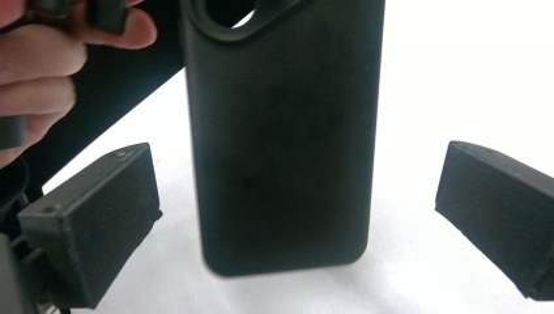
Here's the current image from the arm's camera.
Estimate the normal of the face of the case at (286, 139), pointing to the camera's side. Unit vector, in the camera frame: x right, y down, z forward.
x=0.07, y=0.23, z=-0.97

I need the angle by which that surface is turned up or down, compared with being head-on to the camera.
10° down

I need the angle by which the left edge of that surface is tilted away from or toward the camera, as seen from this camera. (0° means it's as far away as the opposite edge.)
6° toward

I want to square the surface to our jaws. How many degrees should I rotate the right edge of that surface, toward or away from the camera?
turn it 4° toward the camera

